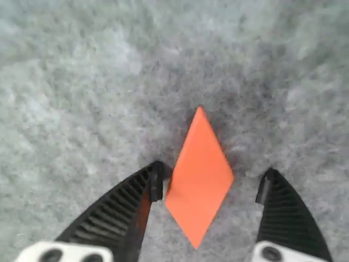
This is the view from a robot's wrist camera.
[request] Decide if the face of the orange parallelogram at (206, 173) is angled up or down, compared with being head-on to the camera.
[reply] down
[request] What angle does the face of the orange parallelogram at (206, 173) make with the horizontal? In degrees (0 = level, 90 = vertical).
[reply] 9 degrees
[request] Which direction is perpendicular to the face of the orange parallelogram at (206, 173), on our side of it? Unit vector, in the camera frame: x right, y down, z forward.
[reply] (-0.01, 0.28, -0.96)
